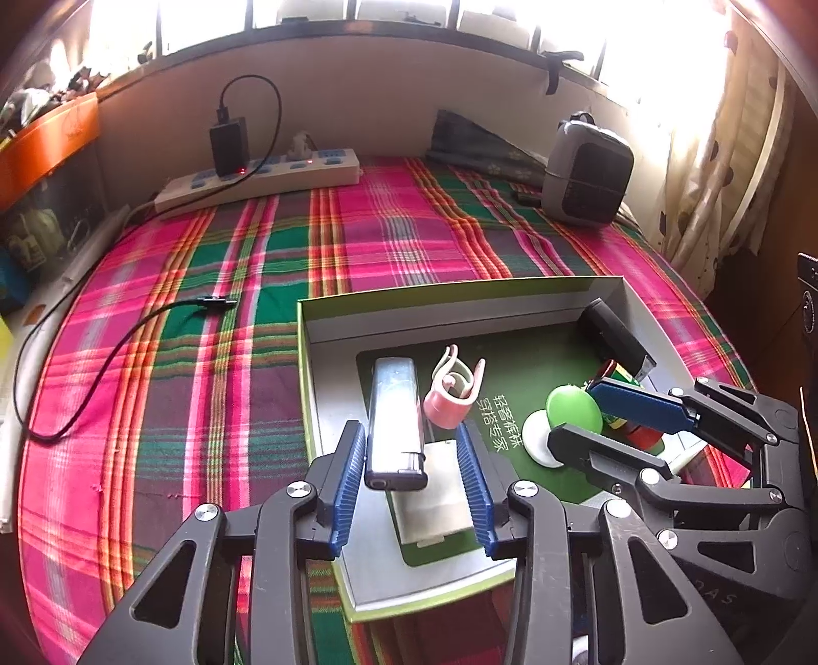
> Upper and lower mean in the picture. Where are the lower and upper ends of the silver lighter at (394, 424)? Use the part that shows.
(394, 490) and (395, 357)
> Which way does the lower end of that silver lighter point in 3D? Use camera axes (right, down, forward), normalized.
(0.03, 0.50, -0.87)
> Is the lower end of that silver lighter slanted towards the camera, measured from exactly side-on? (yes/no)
yes
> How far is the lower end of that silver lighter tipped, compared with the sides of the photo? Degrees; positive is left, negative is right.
1
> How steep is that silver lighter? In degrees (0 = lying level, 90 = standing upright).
19 degrees
